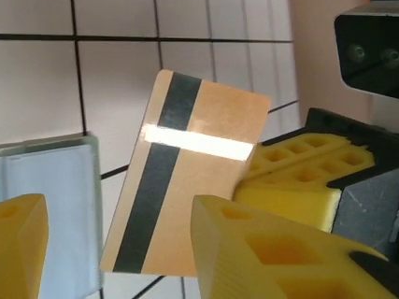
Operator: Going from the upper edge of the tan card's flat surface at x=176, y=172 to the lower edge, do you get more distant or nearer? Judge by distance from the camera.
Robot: more distant
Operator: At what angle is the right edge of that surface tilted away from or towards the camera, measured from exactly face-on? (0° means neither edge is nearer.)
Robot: away by 23 deg
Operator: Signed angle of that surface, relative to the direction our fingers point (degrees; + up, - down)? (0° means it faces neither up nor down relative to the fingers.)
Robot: 16
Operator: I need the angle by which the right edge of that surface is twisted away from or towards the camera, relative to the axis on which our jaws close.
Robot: away by 12 deg
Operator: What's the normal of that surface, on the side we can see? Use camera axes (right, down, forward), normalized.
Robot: x=0.41, y=0.35, z=-0.84
